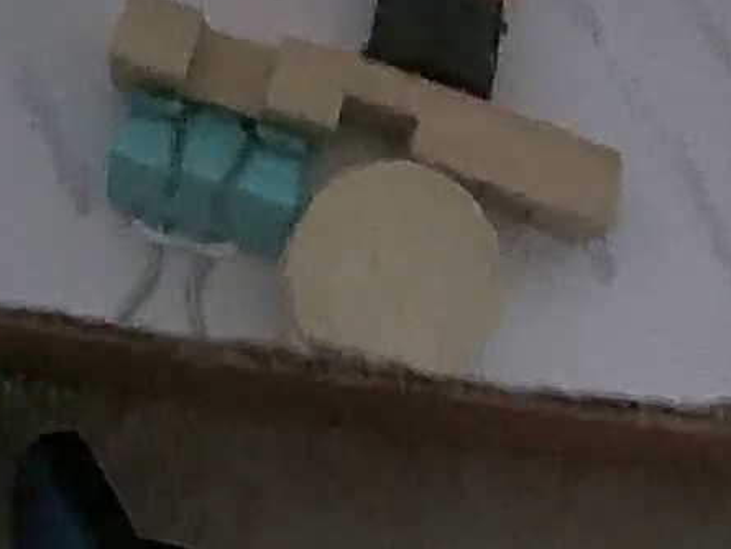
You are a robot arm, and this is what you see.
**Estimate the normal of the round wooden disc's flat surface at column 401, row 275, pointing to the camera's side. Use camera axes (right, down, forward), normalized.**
x=0.23, y=-0.14, z=-0.96

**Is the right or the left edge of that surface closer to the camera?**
left

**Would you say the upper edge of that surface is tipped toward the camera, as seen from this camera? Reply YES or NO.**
NO

